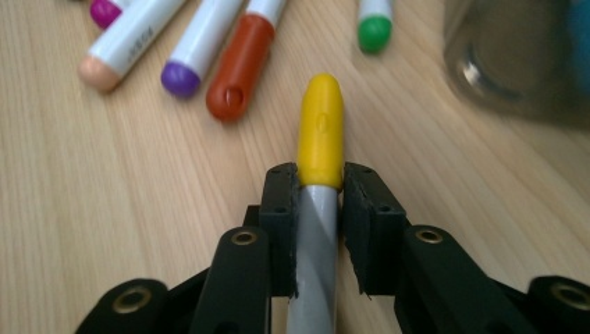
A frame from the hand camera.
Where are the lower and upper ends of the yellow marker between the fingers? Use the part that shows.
<320, 189> and <321, 74>
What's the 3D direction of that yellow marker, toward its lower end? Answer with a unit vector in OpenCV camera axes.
x=-0.03, y=0.94, z=-0.35
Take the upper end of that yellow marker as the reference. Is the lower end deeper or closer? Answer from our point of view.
Closer
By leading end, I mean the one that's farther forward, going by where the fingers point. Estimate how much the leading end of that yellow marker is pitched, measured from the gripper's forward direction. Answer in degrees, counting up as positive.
52
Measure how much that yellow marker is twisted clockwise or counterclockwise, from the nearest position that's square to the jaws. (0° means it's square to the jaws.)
Clockwise by 2°
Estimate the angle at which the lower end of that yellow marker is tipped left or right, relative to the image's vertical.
0°
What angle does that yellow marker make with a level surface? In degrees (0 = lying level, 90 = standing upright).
0°
